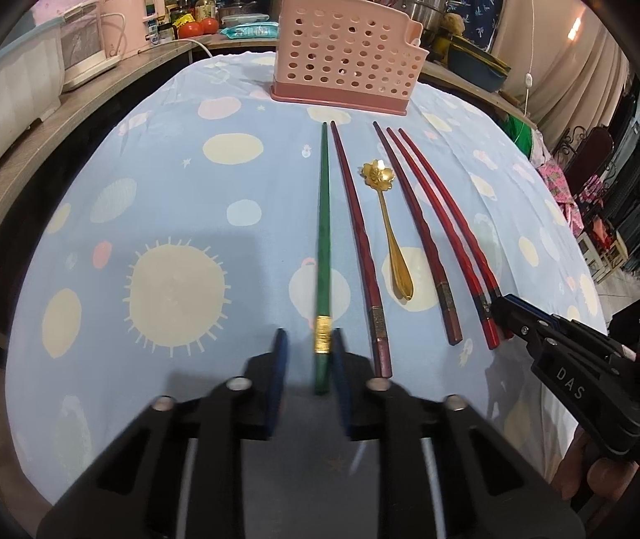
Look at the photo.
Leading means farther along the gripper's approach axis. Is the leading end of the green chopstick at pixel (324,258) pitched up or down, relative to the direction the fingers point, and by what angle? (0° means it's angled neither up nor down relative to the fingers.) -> Up by 45 degrees
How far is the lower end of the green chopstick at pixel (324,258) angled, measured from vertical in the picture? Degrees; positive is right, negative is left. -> -1
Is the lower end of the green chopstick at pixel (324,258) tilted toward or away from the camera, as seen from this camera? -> Toward
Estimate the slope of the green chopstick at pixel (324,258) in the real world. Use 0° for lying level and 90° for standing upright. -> 0 degrees
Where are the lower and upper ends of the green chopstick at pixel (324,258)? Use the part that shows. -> (320,395) and (324,122)
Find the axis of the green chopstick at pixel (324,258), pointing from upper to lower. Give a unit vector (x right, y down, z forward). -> [-0.02, 0.87, -0.49]
